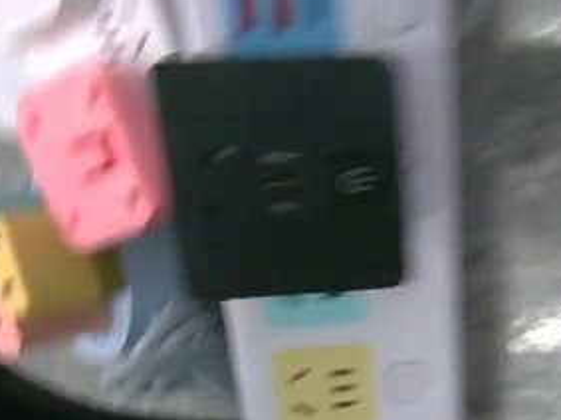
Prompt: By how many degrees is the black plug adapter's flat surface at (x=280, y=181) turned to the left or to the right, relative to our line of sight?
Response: Right by 1 deg

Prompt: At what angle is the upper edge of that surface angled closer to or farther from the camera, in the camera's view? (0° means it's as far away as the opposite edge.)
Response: Closer by 8 deg

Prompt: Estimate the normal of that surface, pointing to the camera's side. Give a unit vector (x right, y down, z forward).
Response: [0.01, 0.18, -0.98]

